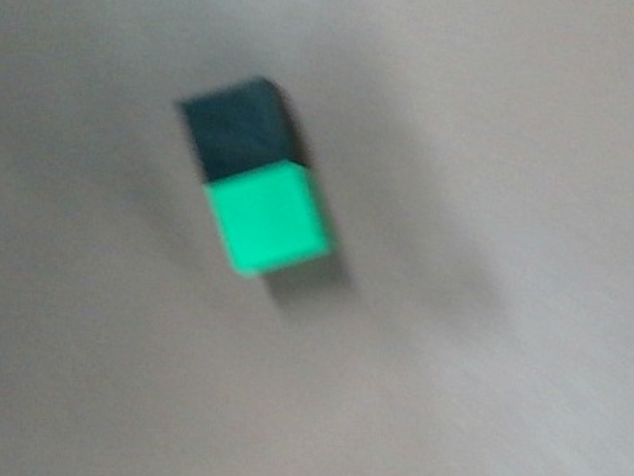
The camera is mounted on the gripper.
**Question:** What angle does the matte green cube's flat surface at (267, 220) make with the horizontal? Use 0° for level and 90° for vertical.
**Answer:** 6 degrees

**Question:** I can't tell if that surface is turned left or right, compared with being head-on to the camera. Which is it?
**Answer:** left

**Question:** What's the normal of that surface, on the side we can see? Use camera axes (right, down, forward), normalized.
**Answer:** x=-0.19, y=-0.06, z=-0.98

